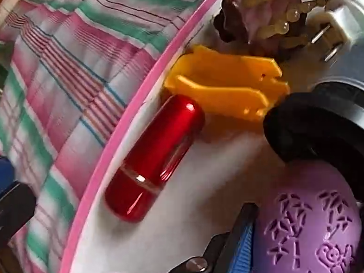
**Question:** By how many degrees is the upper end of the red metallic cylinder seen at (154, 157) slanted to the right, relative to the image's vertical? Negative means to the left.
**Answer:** 33

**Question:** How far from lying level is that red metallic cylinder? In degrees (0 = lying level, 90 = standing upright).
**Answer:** 3°

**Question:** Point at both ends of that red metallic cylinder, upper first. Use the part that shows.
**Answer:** (194, 98) and (118, 217)

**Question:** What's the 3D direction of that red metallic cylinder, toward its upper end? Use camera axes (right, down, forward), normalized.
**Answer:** [0.56, -0.81, 0.18]

